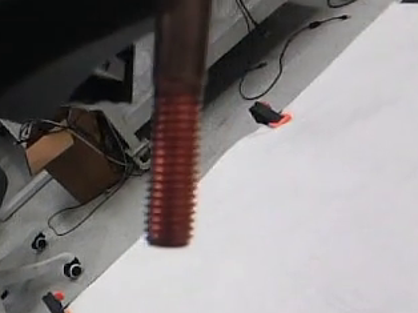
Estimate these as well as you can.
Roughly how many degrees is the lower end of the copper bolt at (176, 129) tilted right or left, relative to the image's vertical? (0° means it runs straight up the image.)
3° left
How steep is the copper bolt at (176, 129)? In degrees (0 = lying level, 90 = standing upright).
43°
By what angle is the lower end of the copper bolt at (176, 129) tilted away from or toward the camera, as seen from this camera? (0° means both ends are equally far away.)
2° toward the camera
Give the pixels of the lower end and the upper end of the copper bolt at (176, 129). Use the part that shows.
(170, 247) and (183, 0)
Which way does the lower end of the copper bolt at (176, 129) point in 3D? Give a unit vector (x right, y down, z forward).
(-0.05, 1.00, 0.00)
